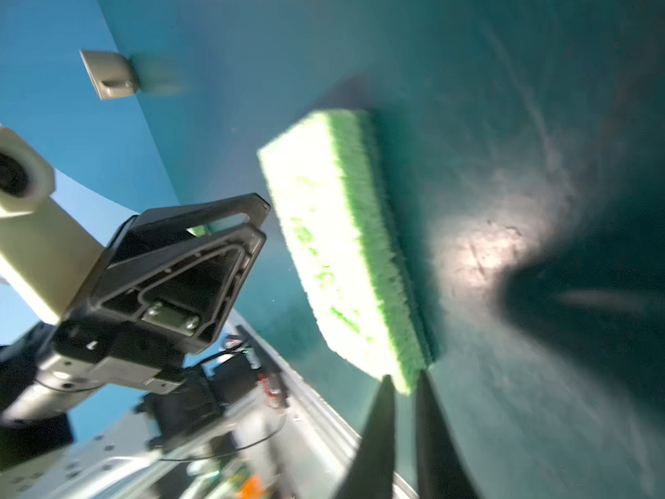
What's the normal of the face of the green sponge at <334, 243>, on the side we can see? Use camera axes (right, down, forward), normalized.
[-0.80, 0.38, -0.47]
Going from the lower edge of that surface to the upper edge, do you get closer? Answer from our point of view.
Yes.
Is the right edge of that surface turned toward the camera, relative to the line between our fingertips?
Yes.
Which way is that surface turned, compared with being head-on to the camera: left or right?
Left.
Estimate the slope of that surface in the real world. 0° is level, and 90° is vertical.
1 degree.
